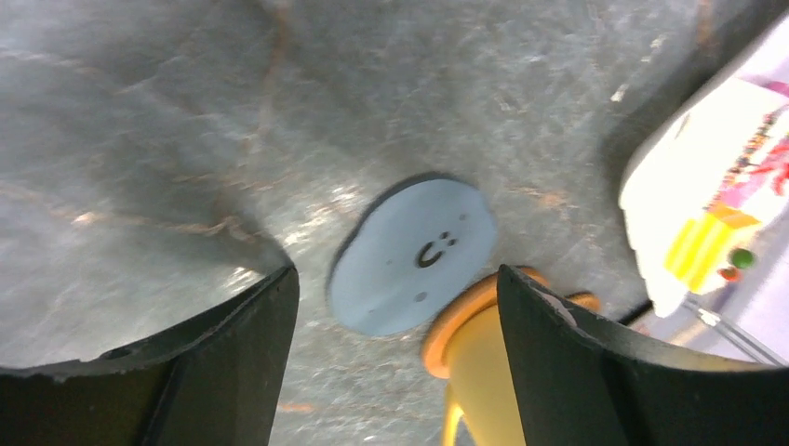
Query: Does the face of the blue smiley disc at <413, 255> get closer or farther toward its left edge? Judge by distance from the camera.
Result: closer
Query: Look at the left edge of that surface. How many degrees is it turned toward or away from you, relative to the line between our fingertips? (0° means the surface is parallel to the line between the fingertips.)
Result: 26° toward
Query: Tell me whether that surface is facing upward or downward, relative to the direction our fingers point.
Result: up
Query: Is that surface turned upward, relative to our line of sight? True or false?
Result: false
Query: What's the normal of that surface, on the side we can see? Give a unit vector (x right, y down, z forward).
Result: x=0.43, y=0.59, z=-0.68
